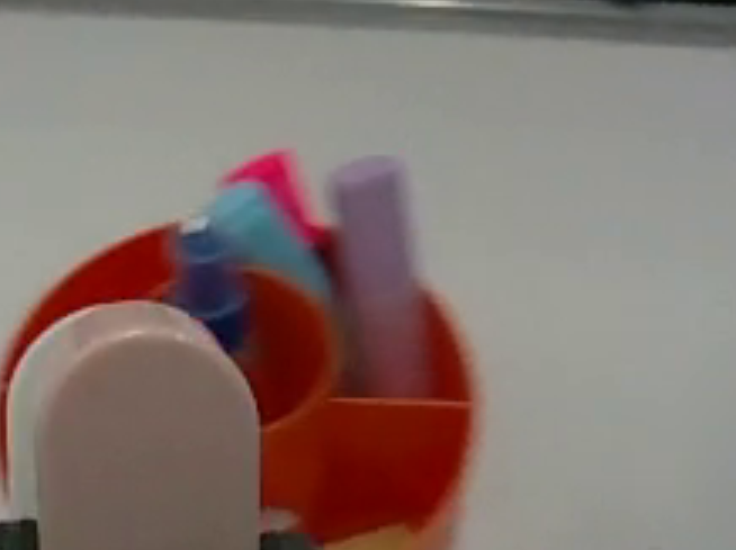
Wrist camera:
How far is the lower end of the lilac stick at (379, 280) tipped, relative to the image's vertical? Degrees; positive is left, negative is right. -5
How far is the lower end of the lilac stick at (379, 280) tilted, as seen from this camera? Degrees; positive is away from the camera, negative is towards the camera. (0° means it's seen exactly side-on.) 23
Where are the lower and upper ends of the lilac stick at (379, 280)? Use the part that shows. (389, 400) and (368, 158)
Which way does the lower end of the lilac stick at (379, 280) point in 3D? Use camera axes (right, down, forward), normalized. [0.09, 0.92, 0.39]
